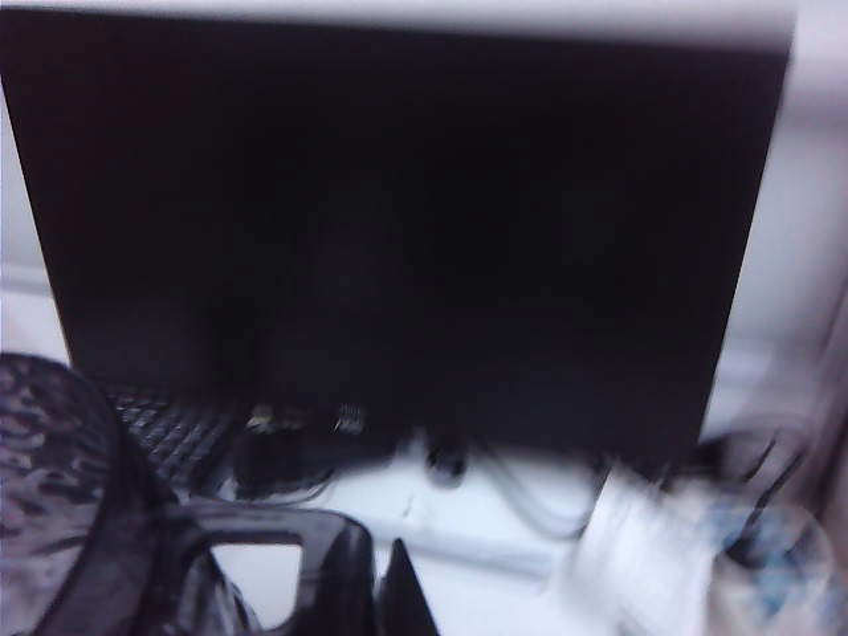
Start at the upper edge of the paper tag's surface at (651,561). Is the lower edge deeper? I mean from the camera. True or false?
false
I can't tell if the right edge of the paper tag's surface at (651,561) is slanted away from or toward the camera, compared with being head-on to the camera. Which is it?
away from the camera
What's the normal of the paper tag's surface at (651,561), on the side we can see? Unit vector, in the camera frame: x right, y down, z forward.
(0.36, -0.79, -0.50)
